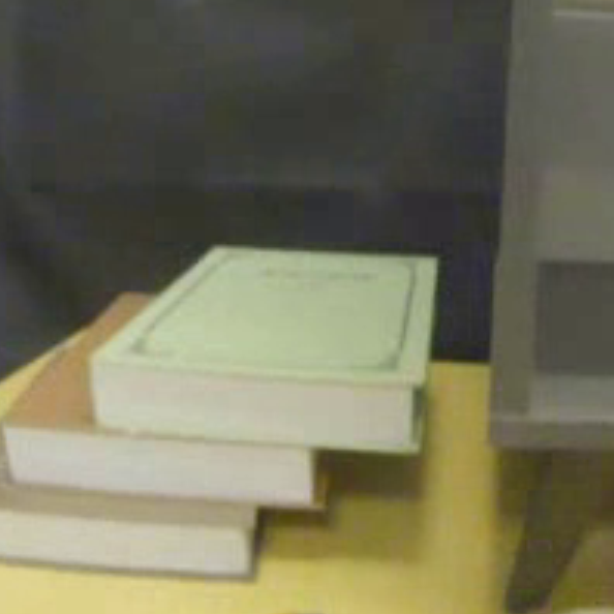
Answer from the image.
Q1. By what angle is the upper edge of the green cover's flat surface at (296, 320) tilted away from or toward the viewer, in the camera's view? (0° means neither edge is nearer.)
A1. 71° away

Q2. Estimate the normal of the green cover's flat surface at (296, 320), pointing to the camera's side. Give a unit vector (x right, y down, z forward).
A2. (0.00, -0.95, -0.31)

